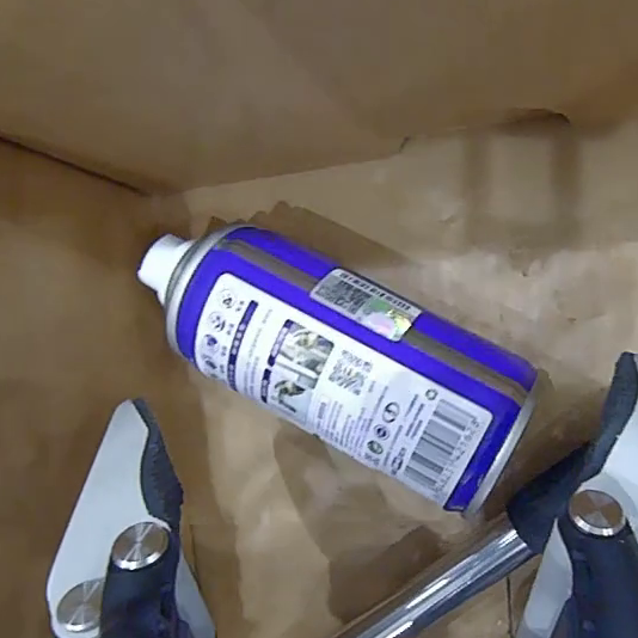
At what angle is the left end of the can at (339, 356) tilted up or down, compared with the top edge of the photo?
30° up.
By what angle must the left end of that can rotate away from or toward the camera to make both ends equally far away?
Turn it 23° toward the camera.
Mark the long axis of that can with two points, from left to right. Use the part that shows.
(149, 248) and (511, 456)
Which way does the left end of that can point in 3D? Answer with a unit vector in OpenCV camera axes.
[-0.79, -0.45, 0.41]
